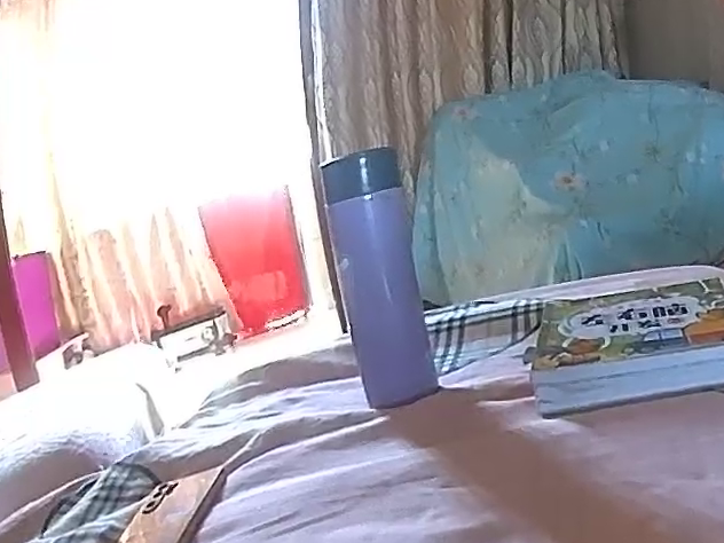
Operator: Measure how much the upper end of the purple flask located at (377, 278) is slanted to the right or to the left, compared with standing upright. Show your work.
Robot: Ends: upper (358, 151); lower (404, 404)
Axis, lower to upper (right, down, forward): [-0.21, -0.97, -0.08]
Up: [-0.25, -0.96, -0.13]
Result: To the right by 2°
